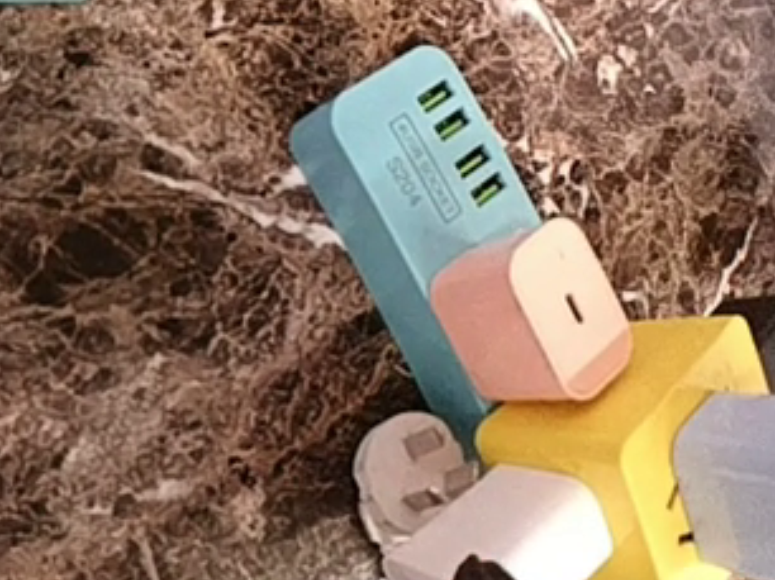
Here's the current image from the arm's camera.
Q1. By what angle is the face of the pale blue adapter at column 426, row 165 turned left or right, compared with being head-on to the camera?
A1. Right by 31 degrees.

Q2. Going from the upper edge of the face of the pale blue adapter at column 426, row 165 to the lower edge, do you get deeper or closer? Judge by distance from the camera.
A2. Closer.

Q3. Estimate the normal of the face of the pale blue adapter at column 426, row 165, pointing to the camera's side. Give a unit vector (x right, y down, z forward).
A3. [0.47, -0.08, -0.88]

